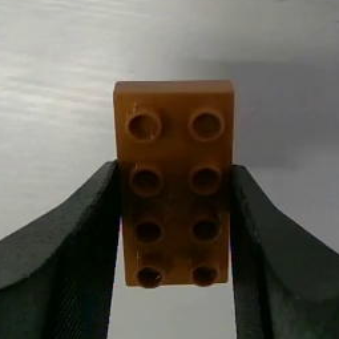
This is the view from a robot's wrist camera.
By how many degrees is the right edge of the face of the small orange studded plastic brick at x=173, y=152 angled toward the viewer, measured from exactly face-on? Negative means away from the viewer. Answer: 2
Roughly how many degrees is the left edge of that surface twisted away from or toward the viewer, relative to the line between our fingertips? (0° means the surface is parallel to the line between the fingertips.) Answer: 1 degree toward
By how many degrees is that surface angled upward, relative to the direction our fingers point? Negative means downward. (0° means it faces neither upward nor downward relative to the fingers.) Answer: 33
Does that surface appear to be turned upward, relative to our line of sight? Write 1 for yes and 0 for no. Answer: 0
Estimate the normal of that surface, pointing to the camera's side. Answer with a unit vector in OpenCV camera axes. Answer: (-0.05, 0.41, -0.91)
